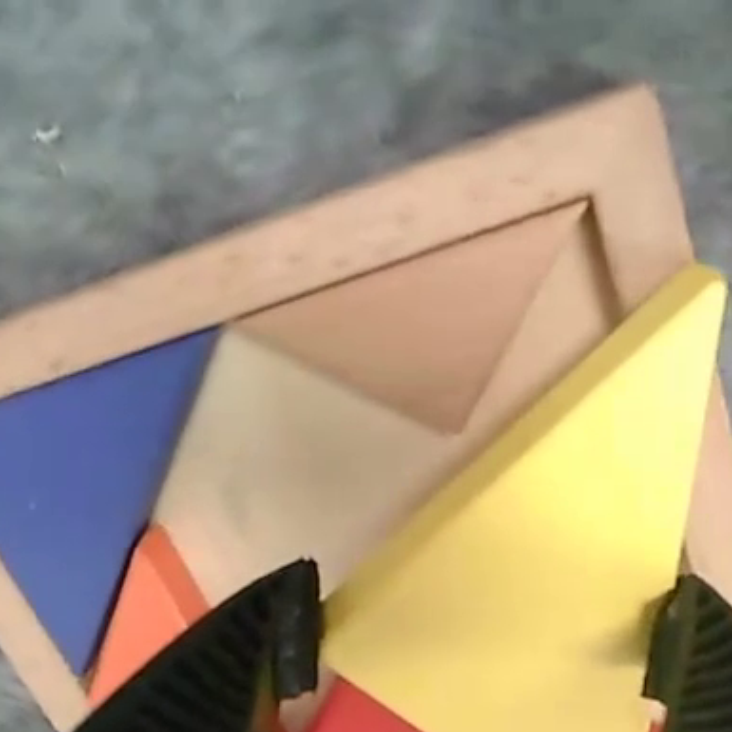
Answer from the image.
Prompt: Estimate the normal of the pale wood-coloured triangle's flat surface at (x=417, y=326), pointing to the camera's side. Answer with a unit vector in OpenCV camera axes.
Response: x=-0.09, y=0.40, z=-0.91

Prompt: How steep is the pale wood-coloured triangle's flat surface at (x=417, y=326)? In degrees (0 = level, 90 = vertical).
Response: 2 degrees.

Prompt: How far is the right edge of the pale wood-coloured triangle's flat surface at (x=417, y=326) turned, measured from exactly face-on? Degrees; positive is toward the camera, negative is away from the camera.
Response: 2

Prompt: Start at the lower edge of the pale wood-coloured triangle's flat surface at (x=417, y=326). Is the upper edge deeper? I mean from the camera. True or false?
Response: False.

